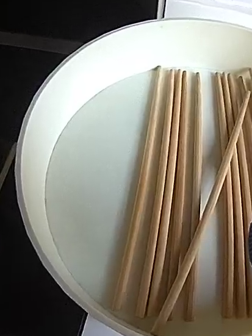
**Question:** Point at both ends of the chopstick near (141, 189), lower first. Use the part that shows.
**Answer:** (117, 311) and (162, 66)

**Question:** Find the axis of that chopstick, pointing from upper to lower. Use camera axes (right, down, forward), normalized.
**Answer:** x=-0.18, y=0.86, z=-0.47

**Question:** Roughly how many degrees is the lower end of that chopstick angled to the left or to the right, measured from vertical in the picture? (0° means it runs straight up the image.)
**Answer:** 10 degrees left

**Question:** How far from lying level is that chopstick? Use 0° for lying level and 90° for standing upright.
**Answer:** 1 degree

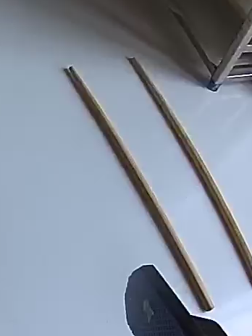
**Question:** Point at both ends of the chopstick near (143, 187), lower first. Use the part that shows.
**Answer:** (209, 311) and (67, 67)

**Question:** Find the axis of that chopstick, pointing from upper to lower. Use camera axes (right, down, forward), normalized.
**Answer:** x=0.50, y=0.81, z=-0.29

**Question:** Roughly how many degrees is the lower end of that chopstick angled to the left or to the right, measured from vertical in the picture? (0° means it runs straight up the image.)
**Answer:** 30 degrees right

